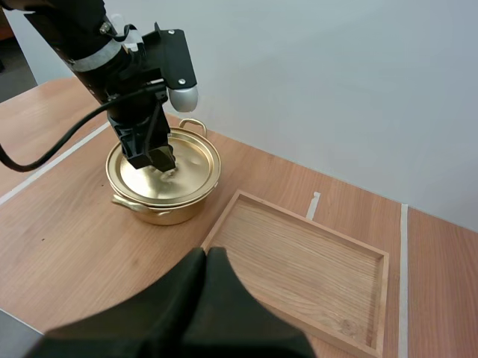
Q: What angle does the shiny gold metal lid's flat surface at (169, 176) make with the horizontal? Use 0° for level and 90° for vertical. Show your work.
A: Normal (right, down, forward): [0.14, -0.68, -0.72]
Up: [0.13, -0.69, -0.71]
Result: 1°
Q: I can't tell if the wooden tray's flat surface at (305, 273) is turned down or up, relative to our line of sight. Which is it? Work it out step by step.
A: Normal (right, down, forward): [0.13, -0.68, -0.72]
Result: Up
